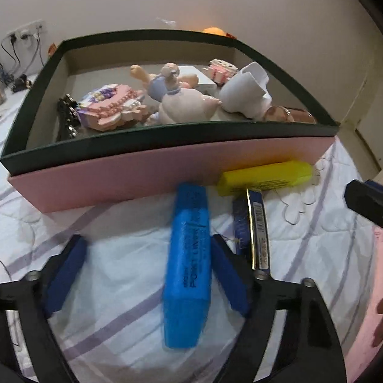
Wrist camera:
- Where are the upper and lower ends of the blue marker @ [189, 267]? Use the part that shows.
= [190, 183] and [181, 349]
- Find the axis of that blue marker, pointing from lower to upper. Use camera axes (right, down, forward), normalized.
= x=-0.02, y=-0.84, z=0.55
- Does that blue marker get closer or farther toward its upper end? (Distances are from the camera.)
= farther
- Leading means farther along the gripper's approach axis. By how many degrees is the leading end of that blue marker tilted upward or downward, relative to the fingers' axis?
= up by 41°
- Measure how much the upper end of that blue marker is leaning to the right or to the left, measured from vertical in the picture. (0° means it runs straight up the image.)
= right by 3°
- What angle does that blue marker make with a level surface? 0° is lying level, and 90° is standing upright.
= 3°
